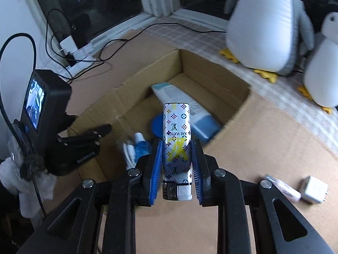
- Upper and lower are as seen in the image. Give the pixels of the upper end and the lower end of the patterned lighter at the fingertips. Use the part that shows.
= 176,103 and 177,200
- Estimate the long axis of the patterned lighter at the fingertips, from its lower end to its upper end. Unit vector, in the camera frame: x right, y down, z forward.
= [0.01, -0.98, 0.22]
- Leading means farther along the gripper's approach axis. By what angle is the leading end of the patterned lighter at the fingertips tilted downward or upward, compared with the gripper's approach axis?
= Upward by 54 deg.
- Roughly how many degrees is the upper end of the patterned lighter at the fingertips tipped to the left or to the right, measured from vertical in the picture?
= 0 deg.
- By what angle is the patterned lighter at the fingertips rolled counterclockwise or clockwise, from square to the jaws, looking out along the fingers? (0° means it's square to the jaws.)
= Counterclockwise by 1 deg.
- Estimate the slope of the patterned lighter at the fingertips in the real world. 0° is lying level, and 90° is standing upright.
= 15 deg.
